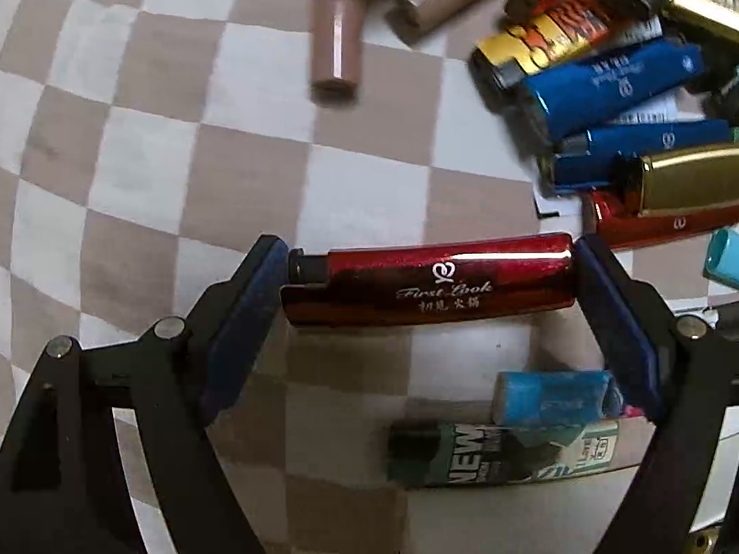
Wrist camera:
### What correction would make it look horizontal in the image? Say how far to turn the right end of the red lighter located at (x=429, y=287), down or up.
turn it 5 deg down

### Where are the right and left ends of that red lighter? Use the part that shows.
(x=576, y=267) and (x=281, y=294)

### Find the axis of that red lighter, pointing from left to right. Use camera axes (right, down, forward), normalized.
[0.98, -0.07, -0.17]

